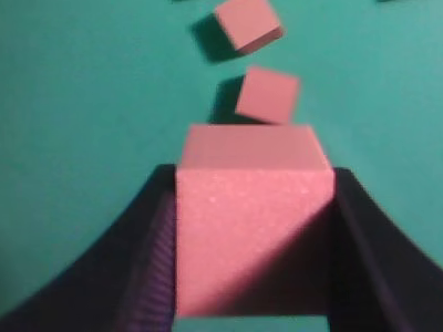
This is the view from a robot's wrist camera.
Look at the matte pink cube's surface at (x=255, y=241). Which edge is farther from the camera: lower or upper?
the lower edge
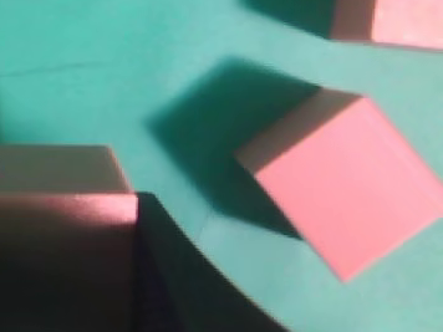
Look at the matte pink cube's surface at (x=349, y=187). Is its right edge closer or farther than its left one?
farther
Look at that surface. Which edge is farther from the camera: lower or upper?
the lower edge
